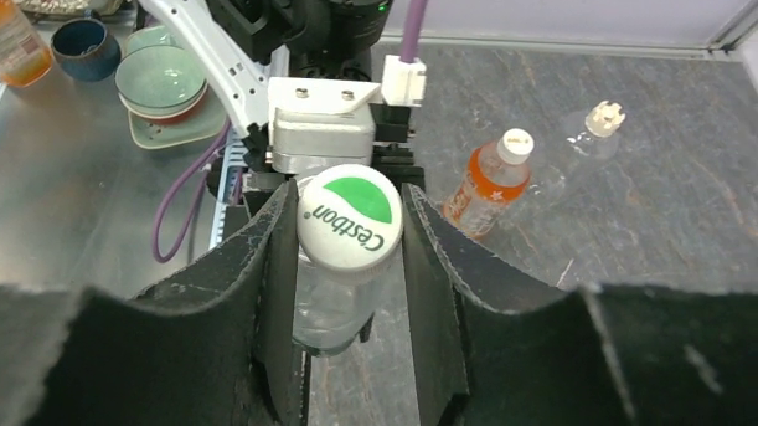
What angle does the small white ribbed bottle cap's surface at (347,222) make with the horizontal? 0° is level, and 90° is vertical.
8°

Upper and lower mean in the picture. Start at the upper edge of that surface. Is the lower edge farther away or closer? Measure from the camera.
closer

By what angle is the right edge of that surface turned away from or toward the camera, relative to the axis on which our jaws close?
1° away from the camera

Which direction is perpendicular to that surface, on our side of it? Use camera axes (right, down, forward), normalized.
x=0.05, y=-0.22, z=-0.97

